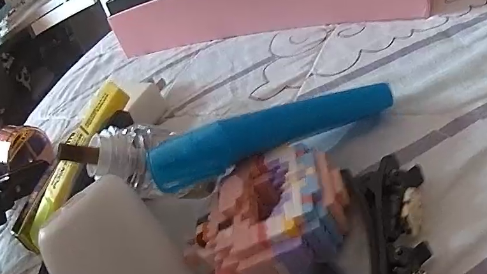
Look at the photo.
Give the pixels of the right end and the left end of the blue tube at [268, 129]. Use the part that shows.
[391, 91] and [149, 173]
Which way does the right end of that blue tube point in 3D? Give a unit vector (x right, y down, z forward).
(0.93, -0.30, 0.22)
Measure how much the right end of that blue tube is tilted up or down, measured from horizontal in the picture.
Up by 19°
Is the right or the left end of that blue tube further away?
Right
